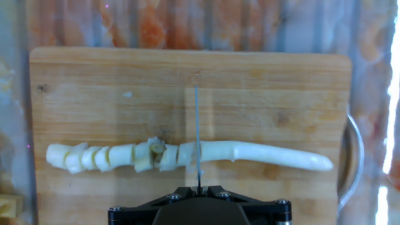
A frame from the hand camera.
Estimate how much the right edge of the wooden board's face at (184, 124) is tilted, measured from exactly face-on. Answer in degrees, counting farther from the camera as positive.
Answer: -3
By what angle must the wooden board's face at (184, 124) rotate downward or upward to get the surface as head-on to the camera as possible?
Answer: Turn it 9 degrees upward
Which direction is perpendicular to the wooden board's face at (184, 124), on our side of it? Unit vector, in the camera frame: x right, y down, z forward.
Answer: x=0.00, y=0.12, z=-0.99
